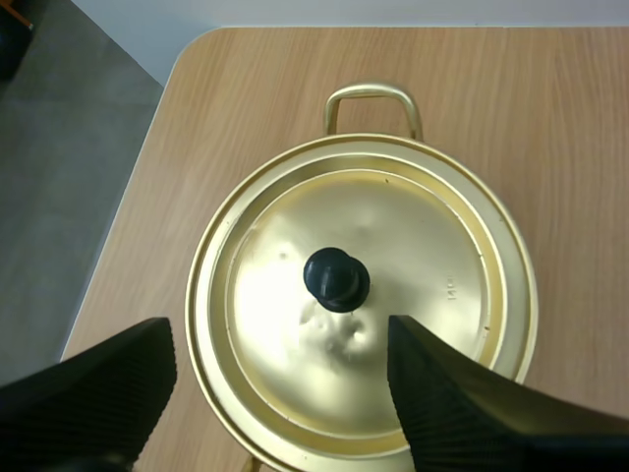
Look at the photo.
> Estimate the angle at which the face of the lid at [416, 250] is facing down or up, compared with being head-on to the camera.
Up by 15 degrees.
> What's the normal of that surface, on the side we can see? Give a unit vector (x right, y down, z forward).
[-0.27, -0.30, -0.92]
